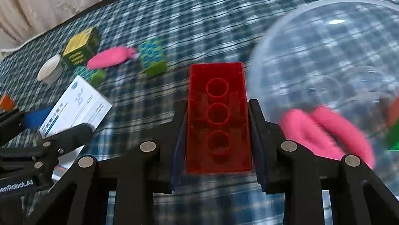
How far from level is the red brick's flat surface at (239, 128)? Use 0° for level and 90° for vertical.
13°

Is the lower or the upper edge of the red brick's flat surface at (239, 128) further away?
The upper edge

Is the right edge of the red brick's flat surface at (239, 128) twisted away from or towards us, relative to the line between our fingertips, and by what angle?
Towards us by 6°

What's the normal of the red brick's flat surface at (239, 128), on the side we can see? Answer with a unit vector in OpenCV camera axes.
x=-0.18, y=-0.35, z=-0.92

